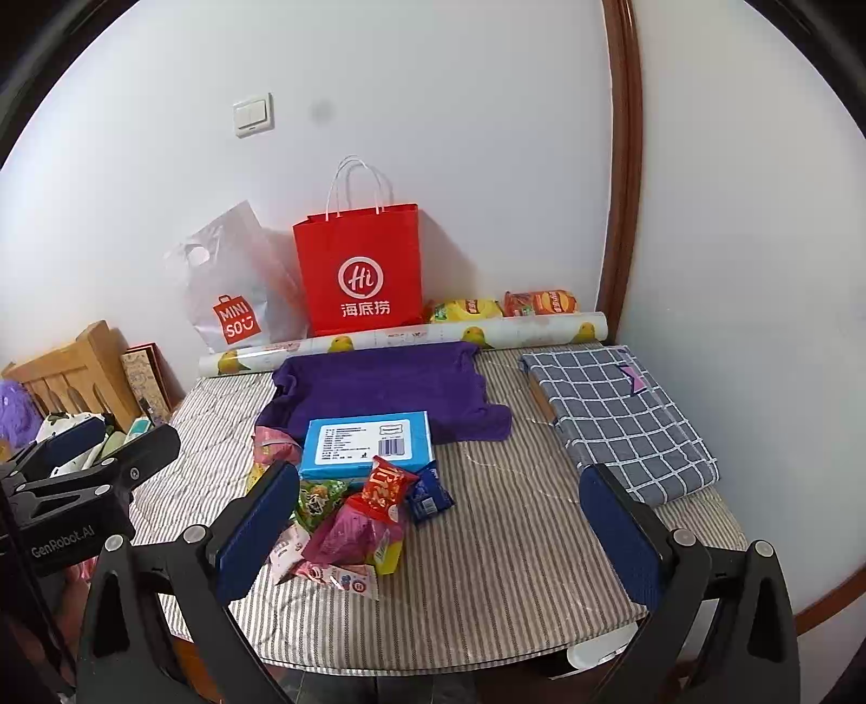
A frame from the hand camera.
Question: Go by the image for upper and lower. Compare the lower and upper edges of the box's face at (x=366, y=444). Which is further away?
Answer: upper

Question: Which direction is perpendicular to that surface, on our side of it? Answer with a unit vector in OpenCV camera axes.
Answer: (-0.03, -0.83, -0.56)

